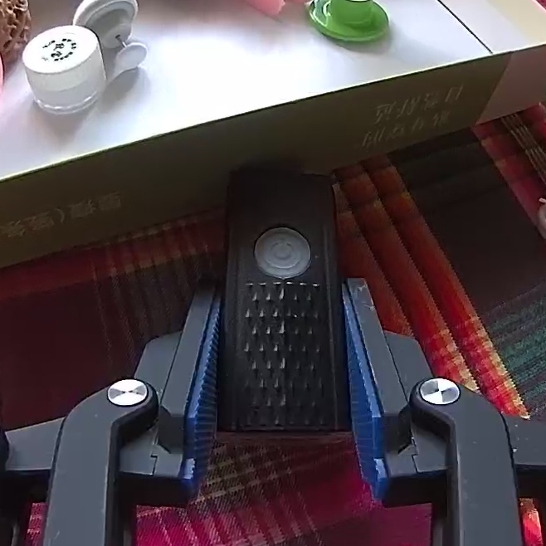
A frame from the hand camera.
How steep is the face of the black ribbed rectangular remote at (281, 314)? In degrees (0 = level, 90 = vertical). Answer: 3 deg
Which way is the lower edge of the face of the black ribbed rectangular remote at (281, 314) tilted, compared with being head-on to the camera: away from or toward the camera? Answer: toward
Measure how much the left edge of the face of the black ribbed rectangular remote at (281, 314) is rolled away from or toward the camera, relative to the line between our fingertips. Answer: 3 deg toward
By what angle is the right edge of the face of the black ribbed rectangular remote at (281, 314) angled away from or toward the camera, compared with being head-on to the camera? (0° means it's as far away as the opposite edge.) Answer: 5 deg away
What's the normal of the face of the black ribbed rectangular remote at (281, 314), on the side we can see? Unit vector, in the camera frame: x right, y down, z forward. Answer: [0.06, -0.39, -0.92]
